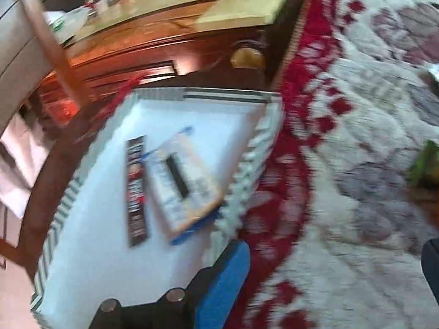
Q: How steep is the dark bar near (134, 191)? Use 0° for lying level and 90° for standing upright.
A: 1 degree.
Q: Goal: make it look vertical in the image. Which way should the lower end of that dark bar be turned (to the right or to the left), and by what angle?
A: Turn it 2 degrees left.
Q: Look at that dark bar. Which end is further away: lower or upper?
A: Upper.
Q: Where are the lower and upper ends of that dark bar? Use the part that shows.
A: (139, 245) and (134, 135)
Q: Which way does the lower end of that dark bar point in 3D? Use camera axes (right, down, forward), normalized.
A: [0.22, 0.74, -0.64]
